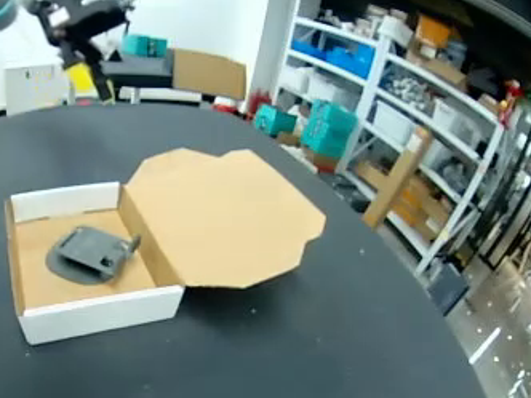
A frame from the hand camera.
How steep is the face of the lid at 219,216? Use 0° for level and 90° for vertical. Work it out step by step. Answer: Normal (right, down, forward): [0.06, -0.79, -0.61]
Up: [0.34, -0.84, -0.43]
Result: 19 degrees.
